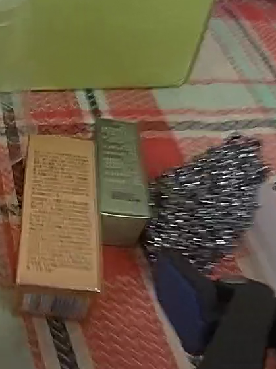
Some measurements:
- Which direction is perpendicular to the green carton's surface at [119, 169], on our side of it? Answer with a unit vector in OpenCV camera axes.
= (0.29, -0.66, -0.69)
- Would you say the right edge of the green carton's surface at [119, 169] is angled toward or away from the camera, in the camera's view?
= Away from the camera.
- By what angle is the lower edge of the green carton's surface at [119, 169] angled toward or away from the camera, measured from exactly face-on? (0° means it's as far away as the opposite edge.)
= Toward the camera by 45°.
